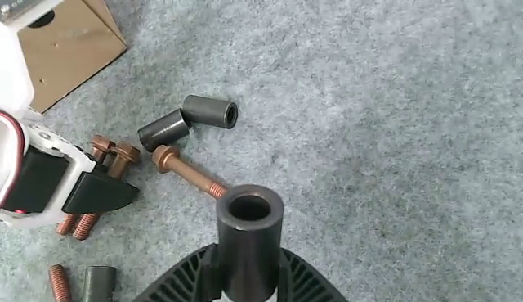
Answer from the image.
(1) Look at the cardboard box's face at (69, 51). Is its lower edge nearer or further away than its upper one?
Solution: further away
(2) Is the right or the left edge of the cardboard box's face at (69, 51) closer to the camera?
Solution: left
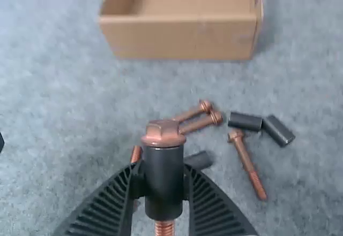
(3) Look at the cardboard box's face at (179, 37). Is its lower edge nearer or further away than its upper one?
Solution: further away
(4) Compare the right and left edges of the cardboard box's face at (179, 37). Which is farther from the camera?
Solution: left
